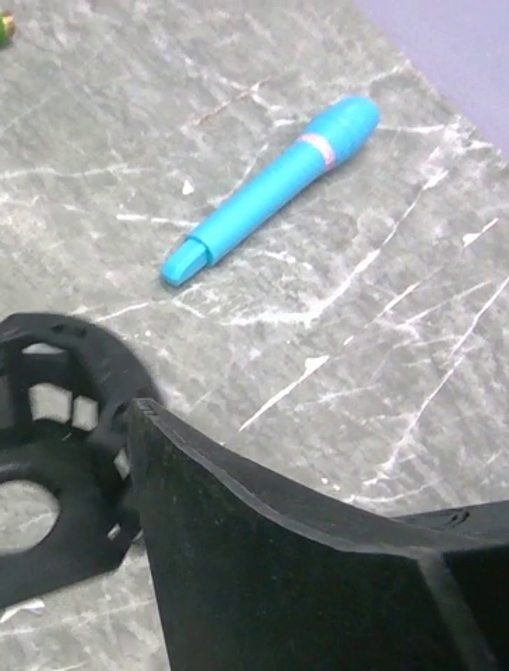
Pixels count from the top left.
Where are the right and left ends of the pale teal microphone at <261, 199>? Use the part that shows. <375, 104> and <164, 280>
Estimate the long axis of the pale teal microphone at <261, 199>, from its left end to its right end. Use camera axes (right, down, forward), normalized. [0.65, -0.62, 0.44]
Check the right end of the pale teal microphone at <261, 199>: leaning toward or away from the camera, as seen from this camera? Away
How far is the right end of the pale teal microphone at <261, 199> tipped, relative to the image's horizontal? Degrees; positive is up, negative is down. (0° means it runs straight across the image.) 40
